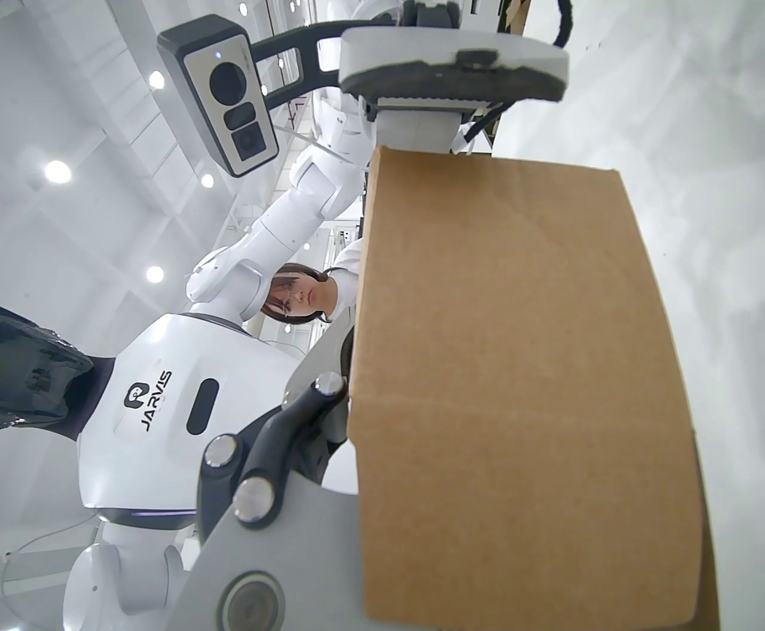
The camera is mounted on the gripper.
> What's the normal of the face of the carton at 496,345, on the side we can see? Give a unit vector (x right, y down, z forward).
(0.01, -0.43, -0.90)
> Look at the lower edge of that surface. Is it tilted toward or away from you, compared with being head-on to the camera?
Toward
